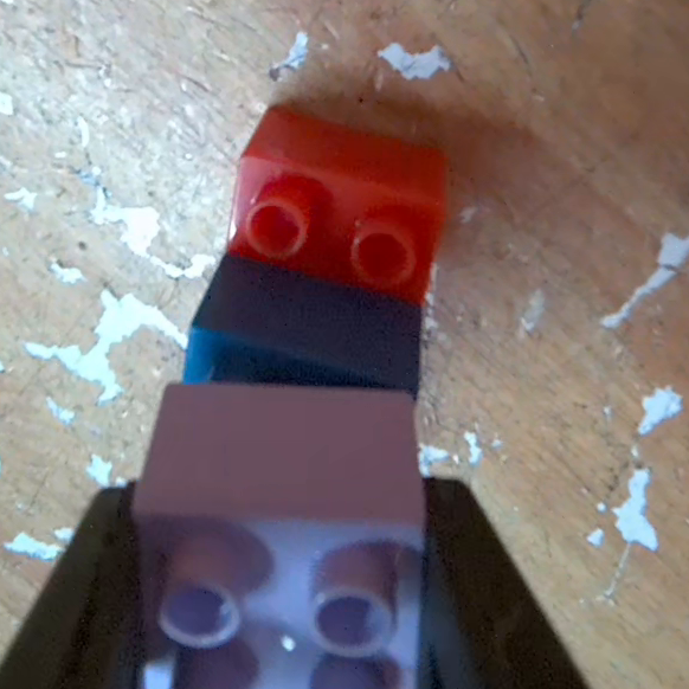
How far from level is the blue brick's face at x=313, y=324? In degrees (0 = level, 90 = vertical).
82°
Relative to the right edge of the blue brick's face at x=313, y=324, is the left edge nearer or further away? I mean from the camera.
nearer
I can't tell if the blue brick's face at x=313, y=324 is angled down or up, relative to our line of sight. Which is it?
up
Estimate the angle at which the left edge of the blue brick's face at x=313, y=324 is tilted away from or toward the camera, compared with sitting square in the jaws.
toward by 10°
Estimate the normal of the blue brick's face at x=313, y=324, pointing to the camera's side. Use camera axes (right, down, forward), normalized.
[0.21, -0.70, -0.68]
